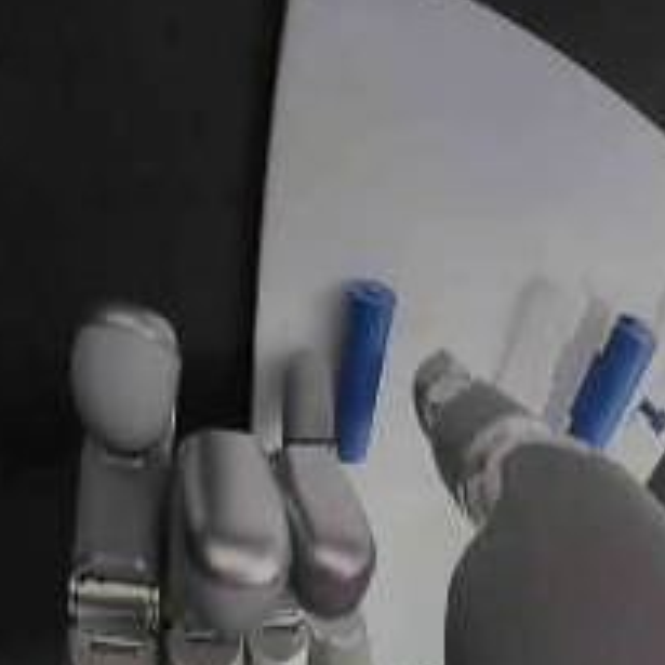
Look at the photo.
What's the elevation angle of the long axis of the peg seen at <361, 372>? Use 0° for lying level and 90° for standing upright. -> 0 degrees
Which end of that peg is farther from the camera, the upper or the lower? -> Lower
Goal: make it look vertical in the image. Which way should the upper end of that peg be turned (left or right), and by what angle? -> Turn it 7 degrees left
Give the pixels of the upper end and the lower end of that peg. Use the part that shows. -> <372, 281> and <350, 462>
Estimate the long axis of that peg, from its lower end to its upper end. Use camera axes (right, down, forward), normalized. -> [0.09, -0.88, -0.46]
